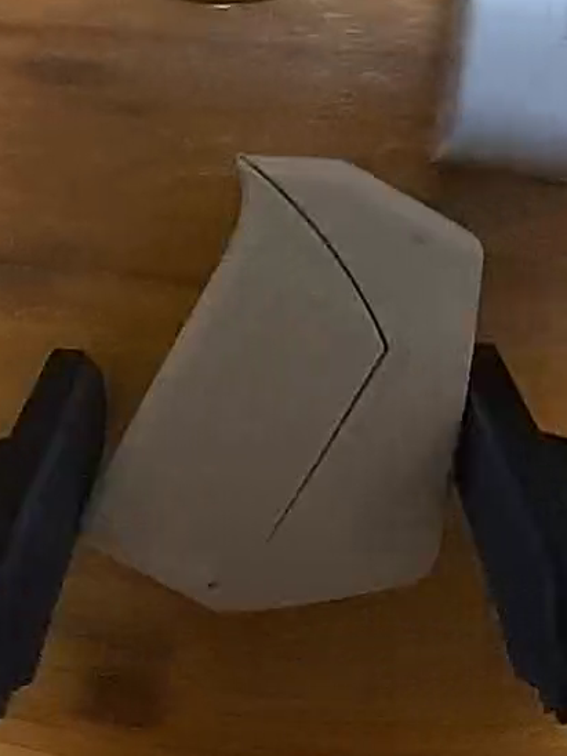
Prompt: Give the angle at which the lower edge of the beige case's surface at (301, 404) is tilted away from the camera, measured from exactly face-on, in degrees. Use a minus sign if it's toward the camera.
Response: 16

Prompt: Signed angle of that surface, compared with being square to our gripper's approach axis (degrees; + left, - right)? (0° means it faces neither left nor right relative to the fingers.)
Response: 0

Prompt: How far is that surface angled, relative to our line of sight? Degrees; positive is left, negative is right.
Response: -3

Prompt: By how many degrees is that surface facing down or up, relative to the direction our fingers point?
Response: 16 degrees up

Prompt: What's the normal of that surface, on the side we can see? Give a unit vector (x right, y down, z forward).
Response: (0.03, 0.25, -0.97)

